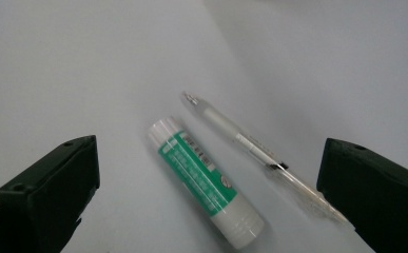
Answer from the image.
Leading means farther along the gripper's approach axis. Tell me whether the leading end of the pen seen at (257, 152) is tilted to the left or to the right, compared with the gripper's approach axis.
To the left.
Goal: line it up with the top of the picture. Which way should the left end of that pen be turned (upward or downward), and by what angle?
Turn it 40° downward.
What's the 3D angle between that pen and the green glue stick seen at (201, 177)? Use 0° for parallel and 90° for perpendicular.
9°.
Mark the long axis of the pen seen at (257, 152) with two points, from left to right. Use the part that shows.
(184, 91) and (351, 229)
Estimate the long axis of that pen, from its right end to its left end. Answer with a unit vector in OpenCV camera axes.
[-0.76, -0.64, 0.12]
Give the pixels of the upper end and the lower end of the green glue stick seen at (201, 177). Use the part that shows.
(156, 122) and (253, 240)
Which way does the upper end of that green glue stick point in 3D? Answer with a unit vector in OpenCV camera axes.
[-0.65, -0.75, 0.14]
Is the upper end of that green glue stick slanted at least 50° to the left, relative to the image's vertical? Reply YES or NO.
NO
